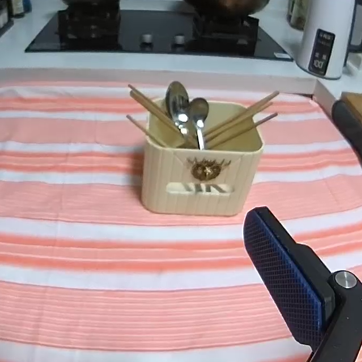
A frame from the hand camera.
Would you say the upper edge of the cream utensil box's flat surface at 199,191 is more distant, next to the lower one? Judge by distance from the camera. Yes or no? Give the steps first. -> Normal (right, down, forward): [0.04, 0.69, -0.72]
Result: no
